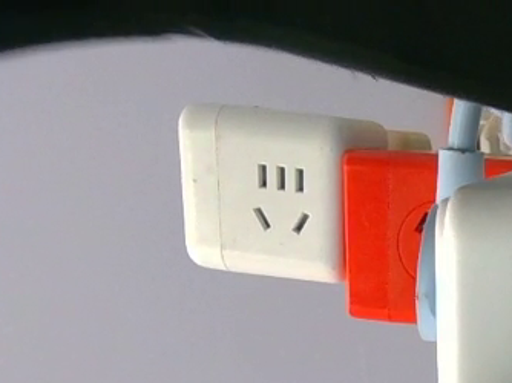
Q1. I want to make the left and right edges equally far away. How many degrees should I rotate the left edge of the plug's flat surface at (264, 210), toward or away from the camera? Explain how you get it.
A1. Normal (right, down, forward): [-0.46, 0.03, -0.89]
Result: Turn it toward the camera by 27 deg

